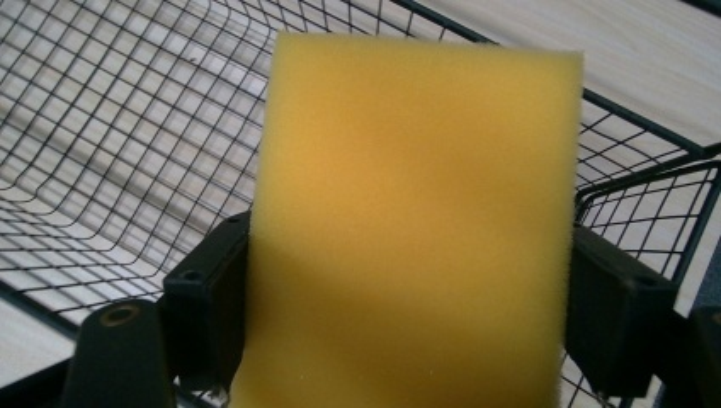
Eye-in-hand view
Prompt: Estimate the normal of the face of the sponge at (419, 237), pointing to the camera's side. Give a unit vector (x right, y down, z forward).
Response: [-0.06, 0.00, -1.00]

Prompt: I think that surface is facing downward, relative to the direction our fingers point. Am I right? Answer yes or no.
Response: no

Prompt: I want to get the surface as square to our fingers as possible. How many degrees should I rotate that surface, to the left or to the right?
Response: turn it to the right by 4°

